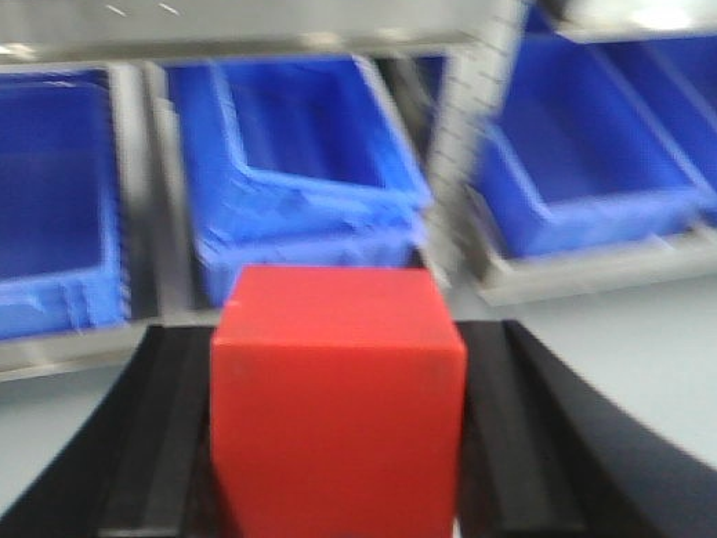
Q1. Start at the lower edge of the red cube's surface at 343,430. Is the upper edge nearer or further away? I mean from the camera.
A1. nearer

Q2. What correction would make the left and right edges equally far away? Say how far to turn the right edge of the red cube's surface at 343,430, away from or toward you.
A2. turn it toward me by 9 degrees

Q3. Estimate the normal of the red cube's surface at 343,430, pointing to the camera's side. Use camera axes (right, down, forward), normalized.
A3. x=0.14, y=0.43, z=-0.89

